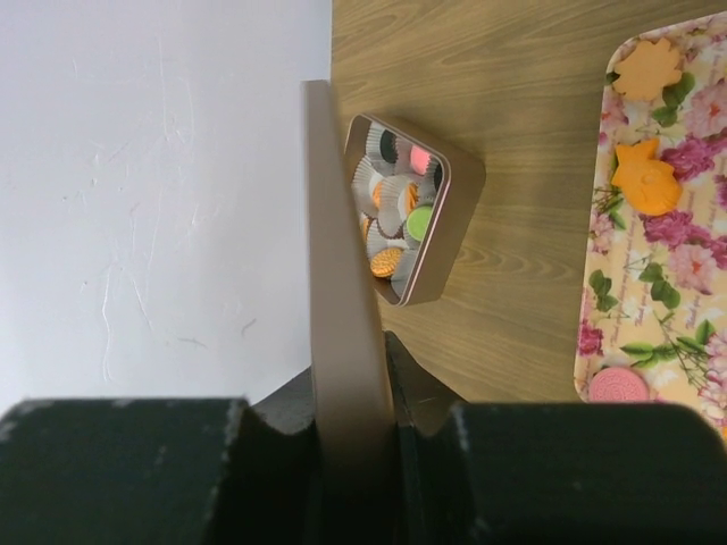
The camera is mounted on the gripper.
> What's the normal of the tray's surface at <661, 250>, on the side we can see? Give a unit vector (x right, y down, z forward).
[-0.84, 0.12, -0.53]
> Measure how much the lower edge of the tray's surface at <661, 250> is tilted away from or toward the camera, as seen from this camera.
Away by 5 degrees
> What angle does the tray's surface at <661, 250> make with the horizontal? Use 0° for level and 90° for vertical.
0 degrees
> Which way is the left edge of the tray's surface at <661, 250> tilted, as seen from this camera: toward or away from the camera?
Away
